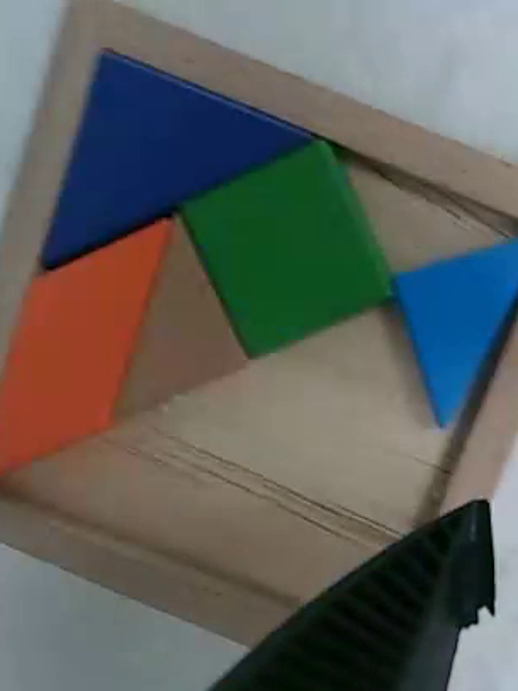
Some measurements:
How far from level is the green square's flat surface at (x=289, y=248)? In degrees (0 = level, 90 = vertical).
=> 2 deg.
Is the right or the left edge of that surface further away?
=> Left.
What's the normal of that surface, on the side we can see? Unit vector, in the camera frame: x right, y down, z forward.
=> [-0.38, 0.07, -0.92]
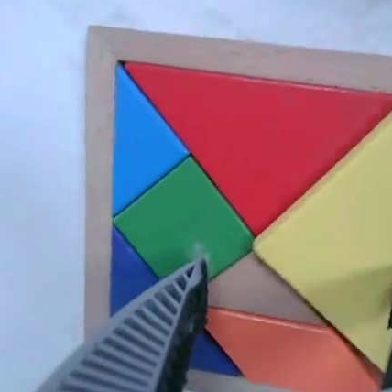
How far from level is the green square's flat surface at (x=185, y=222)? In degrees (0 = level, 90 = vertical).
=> 2 deg.
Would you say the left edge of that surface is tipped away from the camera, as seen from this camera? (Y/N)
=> Y
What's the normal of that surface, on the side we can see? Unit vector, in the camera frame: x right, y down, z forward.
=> [-0.23, 0.21, -0.95]
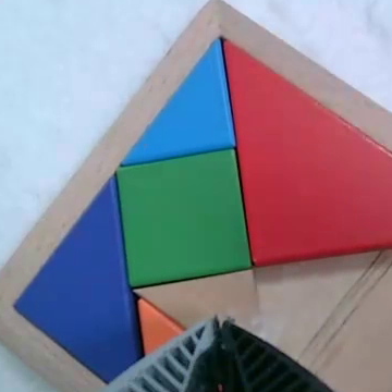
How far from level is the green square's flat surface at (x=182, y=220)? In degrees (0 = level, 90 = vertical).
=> 3 deg.
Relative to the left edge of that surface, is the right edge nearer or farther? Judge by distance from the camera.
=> Nearer.
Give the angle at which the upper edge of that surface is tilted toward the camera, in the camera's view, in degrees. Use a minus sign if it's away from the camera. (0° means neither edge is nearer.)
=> -9
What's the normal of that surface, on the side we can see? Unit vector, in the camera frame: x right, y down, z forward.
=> [-0.15, -0.21, -0.97]
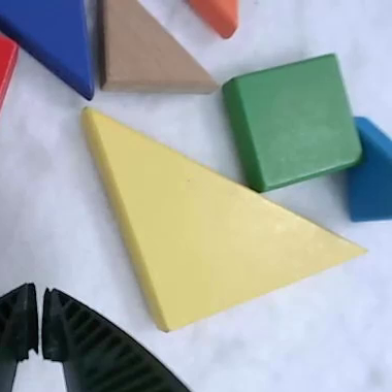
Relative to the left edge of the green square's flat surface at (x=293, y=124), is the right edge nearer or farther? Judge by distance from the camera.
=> Farther.
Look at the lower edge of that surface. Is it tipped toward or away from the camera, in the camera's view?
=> Toward.
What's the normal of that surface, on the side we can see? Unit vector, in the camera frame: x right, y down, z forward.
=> [0.34, -0.10, -0.94]
